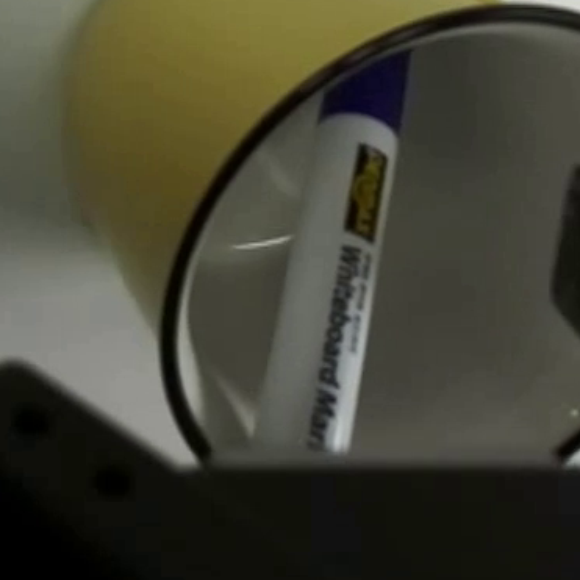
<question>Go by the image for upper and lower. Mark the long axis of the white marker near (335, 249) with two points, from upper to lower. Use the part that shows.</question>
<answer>(372, 48) and (296, 458)</answer>
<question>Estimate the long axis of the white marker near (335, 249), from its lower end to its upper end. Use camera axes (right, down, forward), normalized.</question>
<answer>[0.20, -0.88, 0.44]</answer>
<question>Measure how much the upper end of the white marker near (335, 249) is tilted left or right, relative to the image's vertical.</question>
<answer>10 degrees right</answer>
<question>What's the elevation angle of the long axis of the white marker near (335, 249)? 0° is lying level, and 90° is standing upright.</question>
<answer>45 degrees</answer>
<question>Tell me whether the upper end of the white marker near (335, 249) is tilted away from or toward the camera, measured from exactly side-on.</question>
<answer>Away</answer>
